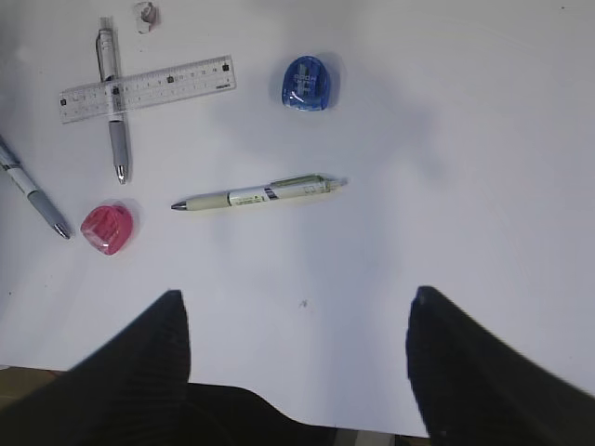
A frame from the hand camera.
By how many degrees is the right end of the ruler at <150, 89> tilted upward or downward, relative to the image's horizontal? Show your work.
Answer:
Ends: right <234, 70>; left <57, 109>
Result: 13 deg up
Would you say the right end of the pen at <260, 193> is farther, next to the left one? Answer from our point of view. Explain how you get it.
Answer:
Ends: right <345, 178>; left <171, 208>
Axis, left to right (right, down, forward): (0.96, -0.15, -0.23)
Result: no
